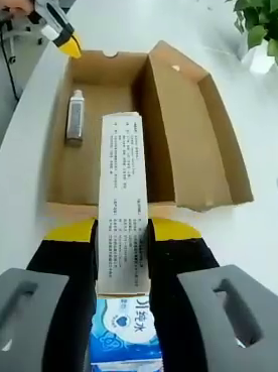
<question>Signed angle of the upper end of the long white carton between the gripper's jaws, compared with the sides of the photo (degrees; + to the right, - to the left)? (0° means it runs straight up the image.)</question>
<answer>0</answer>
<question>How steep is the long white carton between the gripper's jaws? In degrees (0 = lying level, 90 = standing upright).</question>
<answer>4°</answer>
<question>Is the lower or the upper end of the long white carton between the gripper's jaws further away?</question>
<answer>Upper</answer>
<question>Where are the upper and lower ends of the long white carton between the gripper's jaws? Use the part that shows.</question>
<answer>(122,112) and (123,295)</answer>
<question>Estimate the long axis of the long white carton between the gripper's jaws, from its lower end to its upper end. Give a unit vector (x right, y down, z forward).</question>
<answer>(-0.04, -0.91, 0.41)</answer>
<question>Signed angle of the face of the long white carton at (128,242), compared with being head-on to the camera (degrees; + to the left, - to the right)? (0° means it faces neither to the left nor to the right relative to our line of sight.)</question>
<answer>-1</answer>
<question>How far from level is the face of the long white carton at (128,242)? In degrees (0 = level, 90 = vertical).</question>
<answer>9°</answer>
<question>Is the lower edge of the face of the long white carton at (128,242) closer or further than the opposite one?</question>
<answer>Closer</answer>
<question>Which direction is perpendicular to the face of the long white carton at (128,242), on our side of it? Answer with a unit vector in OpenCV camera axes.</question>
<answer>(0.06, -0.43, -0.90)</answer>
